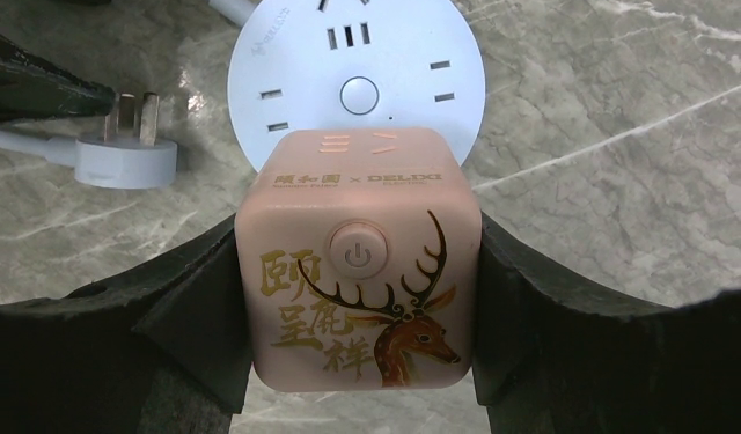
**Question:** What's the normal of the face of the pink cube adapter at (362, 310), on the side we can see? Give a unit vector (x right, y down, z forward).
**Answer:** (0.00, 0.37, -0.93)

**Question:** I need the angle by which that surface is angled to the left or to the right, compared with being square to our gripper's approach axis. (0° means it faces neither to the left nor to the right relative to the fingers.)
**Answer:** 2 degrees right.

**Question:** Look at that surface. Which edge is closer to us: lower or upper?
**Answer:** Upper.

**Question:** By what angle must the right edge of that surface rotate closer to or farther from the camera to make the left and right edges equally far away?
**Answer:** Turn it 1 degree farther from the camera.

